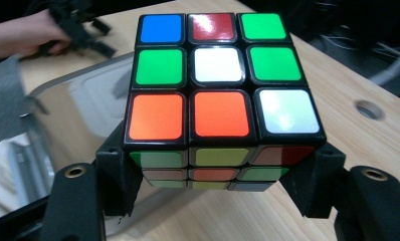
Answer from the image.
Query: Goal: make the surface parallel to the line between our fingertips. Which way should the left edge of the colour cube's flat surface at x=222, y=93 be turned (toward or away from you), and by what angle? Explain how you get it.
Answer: Normal (right, down, forward): x=0.02, y=-0.44, z=-0.90
Line between the fingertips: x=1.00, y=0.01, z=0.07
Result: Turn it toward me by 2°
